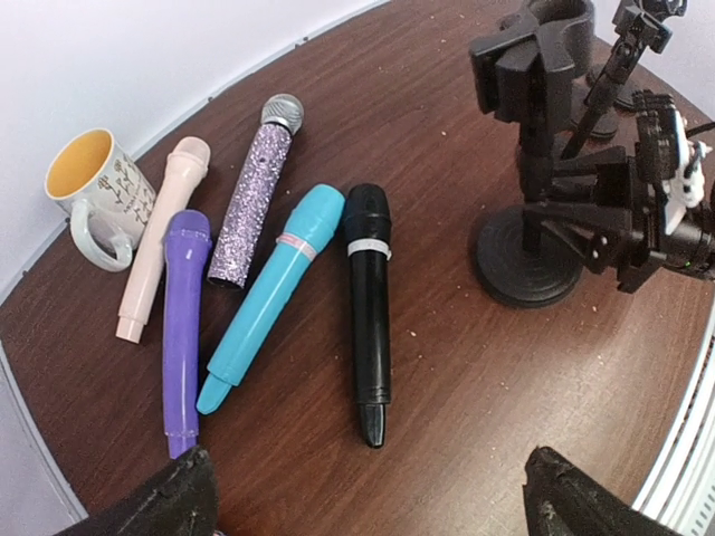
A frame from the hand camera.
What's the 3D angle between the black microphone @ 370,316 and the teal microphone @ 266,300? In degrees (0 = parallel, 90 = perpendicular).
29°

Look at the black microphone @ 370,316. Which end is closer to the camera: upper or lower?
Lower

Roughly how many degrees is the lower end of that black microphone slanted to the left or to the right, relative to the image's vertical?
2° right

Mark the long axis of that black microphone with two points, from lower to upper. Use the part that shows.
376,447 and 365,184

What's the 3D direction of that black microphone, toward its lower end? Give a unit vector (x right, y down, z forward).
(0.03, 0.94, -0.35)

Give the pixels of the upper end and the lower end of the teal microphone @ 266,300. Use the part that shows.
335,189 and 203,414

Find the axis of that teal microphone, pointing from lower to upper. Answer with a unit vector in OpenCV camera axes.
(0.46, -0.84, 0.30)

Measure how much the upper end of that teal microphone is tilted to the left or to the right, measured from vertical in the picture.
30° right

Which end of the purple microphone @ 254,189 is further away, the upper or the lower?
Upper

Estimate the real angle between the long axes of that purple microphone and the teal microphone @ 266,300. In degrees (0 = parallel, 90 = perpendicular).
18°

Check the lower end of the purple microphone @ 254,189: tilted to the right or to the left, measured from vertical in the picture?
Left

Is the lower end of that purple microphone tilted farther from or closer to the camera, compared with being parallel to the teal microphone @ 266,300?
Closer

